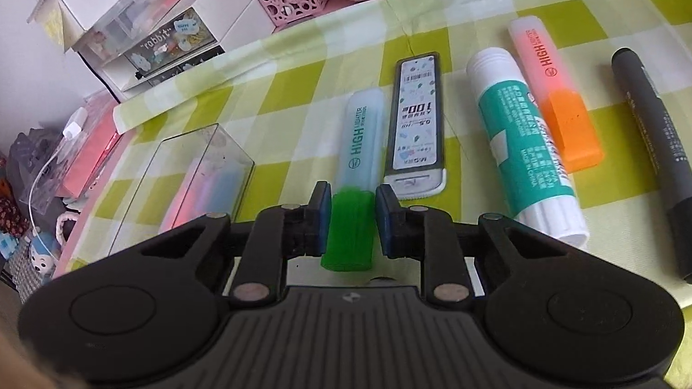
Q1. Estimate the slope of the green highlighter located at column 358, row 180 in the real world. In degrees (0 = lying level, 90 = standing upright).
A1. 0 deg

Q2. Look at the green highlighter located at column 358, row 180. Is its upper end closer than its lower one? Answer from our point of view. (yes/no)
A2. no

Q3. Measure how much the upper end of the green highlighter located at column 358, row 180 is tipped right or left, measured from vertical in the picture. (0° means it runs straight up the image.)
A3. 6 deg right

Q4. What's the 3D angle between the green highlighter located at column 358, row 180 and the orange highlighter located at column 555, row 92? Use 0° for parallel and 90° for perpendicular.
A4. 0 deg

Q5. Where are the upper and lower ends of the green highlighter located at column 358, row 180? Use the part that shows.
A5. column 367, row 86 and column 348, row 272

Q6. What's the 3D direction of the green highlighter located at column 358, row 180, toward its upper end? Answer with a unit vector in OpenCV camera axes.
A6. [0.11, -0.86, 0.50]

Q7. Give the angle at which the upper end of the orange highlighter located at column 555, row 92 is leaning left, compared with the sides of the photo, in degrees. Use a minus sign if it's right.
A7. 24

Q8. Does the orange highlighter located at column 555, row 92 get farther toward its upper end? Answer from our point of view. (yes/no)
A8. yes

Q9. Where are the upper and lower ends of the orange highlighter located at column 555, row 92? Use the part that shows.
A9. column 517, row 18 and column 585, row 169

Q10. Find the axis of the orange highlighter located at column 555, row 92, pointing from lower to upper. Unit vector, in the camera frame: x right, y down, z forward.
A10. [0.11, -0.86, 0.50]

